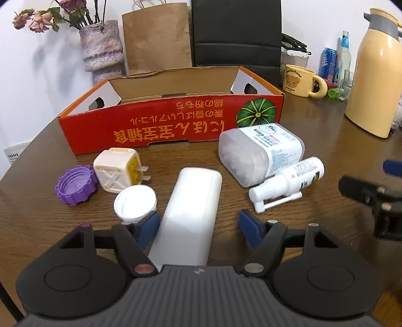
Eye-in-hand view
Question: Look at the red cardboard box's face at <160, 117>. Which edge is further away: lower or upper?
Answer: Lower.

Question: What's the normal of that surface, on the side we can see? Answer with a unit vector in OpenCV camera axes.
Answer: (0.09, 0.66, -0.75)

